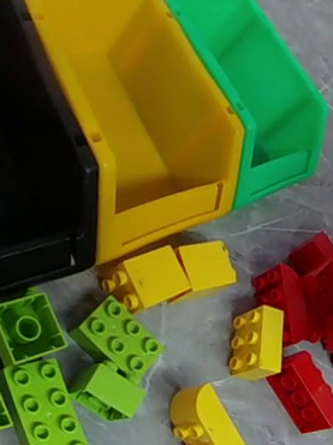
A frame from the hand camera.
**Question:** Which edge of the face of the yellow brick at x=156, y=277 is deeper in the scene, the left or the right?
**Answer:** Right

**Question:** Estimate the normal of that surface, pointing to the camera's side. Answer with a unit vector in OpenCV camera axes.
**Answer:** [0.52, -0.37, -0.77]

